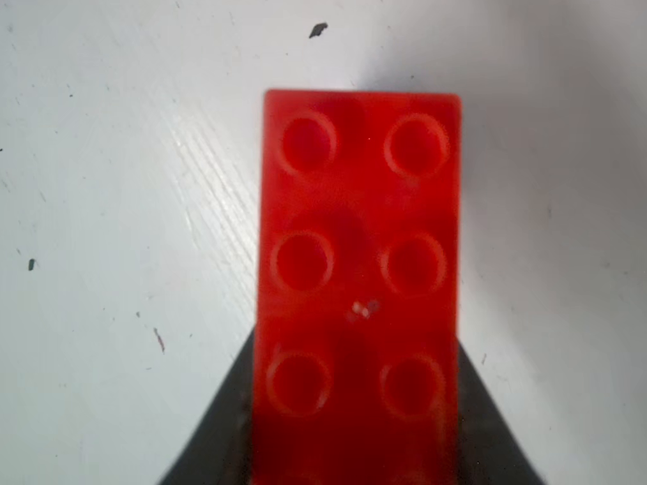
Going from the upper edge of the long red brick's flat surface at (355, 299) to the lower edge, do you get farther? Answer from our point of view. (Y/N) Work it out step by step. Normal (right, down, forward): x=-0.05, y=0.24, z=-0.97
Result: Y
